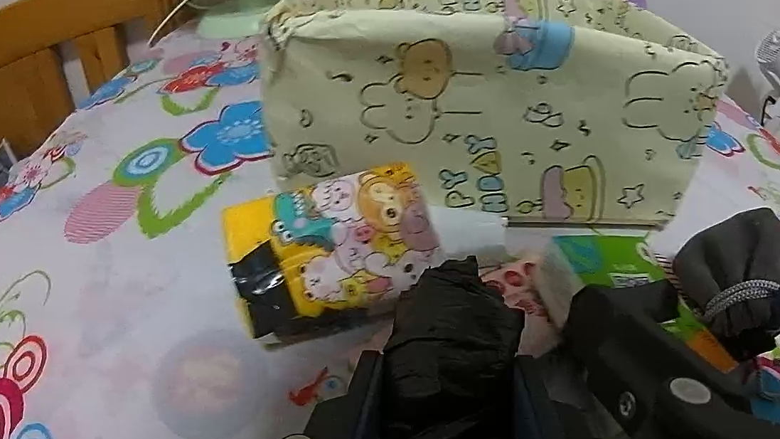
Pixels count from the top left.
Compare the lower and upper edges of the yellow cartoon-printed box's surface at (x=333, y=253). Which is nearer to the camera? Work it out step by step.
Normal (right, down, forward): (0.05, -0.35, -0.93)
Result: the lower edge
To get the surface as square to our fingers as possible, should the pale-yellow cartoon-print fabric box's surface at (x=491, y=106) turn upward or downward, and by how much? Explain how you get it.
Normal (right, down, forward): (-0.01, 0.65, -0.76)
Fingers: (0.11, -0.19, 0.98)
Result: turn it upward by 30°
